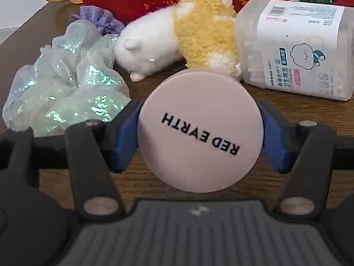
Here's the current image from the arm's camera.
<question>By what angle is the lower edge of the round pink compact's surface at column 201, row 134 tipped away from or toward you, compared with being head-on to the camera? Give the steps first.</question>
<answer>Normal (right, down, forward): x=-0.19, y=0.24, z=-0.95
Result: Away from me by 14 degrees.</answer>
